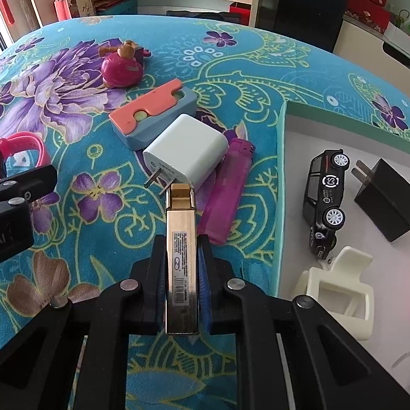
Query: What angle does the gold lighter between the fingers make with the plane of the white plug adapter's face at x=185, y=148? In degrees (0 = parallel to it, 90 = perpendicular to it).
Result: 9°
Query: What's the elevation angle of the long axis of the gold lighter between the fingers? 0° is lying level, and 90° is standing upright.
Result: 8°
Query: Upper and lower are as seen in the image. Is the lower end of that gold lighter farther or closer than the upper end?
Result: Closer
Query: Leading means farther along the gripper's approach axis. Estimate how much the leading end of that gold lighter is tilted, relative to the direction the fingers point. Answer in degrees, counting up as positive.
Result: 39
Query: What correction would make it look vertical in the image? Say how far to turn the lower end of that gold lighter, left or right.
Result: Turn it left by 1°
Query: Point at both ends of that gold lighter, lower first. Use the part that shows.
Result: x=183, y=334 and x=179, y=183
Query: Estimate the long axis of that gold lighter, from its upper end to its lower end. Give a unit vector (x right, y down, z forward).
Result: x=0.08, y=0.86, z=-0.51
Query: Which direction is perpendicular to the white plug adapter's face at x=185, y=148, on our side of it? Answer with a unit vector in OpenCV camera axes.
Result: x=0.09, y=-0.37, z=-0.93
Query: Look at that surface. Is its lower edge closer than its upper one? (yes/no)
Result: Yes
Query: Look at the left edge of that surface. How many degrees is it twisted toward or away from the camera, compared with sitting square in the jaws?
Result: Away by 1°
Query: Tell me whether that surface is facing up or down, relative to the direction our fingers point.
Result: Up
